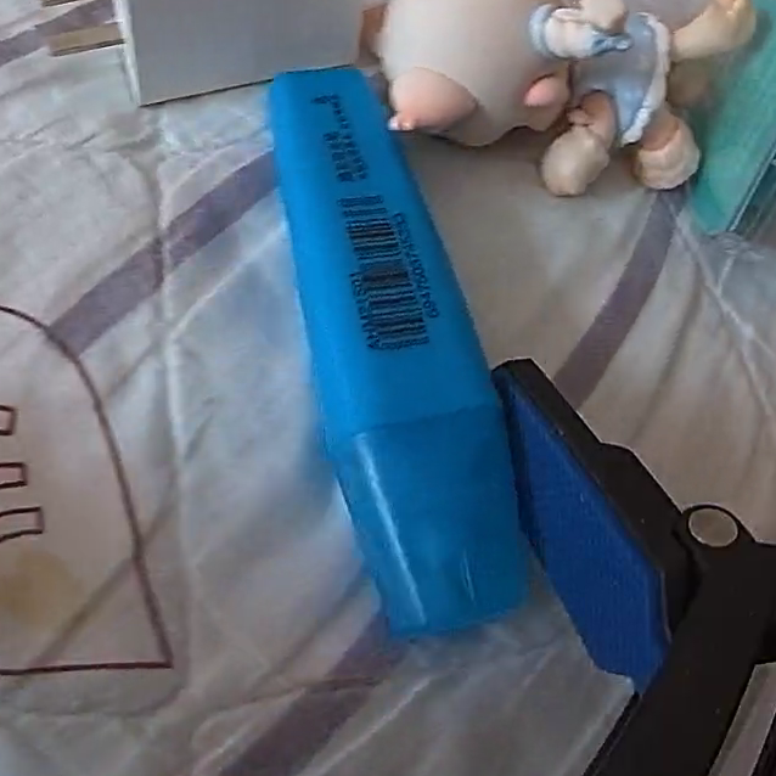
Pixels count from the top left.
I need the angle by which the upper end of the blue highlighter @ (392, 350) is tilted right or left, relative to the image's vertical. 14 degrees left
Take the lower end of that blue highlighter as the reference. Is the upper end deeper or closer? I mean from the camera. deeper
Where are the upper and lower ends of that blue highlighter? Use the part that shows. (311, 64) and (453, 636)
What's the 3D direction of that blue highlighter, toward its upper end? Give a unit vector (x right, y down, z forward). (-0.23, -0.91, 0.34)
